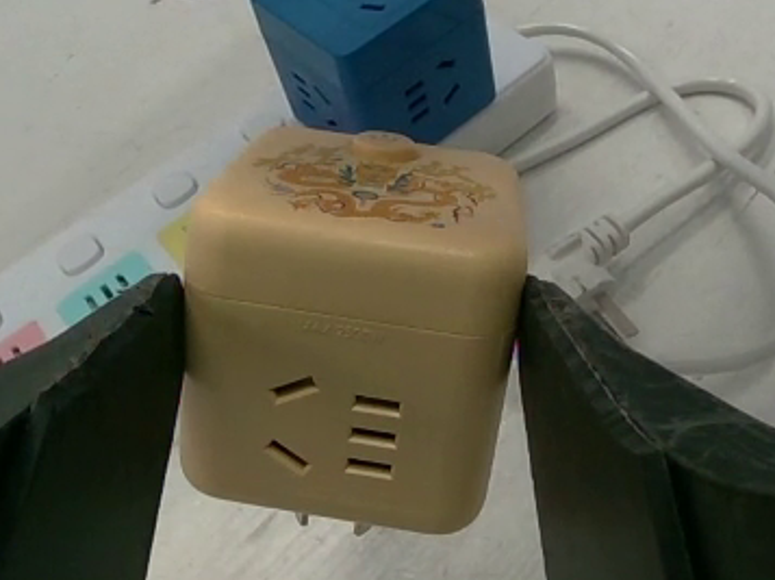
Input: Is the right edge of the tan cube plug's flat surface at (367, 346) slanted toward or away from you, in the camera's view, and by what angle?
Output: 9° toward.
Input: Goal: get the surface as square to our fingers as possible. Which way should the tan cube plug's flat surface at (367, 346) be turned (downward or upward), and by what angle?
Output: Turn it 32° down.
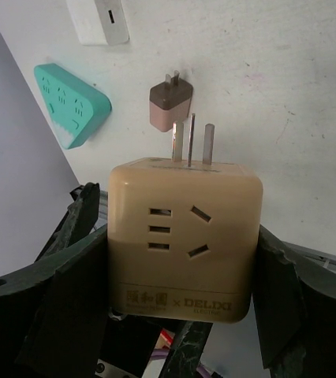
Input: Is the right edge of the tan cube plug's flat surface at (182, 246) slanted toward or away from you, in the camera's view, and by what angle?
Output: 6° toward.
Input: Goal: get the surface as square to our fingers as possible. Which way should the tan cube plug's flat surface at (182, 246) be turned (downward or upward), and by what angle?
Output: Turn it 38° down.
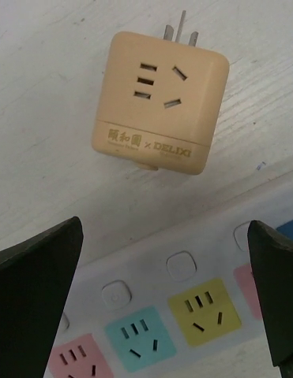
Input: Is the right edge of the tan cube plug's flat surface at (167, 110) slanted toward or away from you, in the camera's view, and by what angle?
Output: 3° toward.
